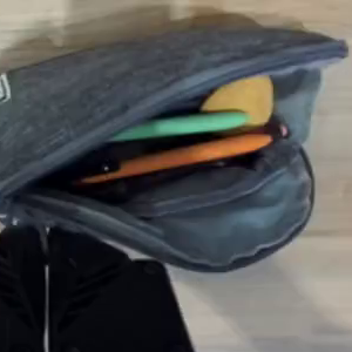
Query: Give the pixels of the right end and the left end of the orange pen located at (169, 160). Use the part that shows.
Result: (271, 137) and (78, 181)
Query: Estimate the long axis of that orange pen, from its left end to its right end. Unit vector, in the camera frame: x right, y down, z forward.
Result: [0.96, -0.21, 0.19]
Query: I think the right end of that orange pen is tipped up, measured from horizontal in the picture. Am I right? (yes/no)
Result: yes
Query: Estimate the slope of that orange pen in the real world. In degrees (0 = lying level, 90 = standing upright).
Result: 2°
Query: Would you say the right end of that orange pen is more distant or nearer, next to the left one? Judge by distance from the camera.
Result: more distant
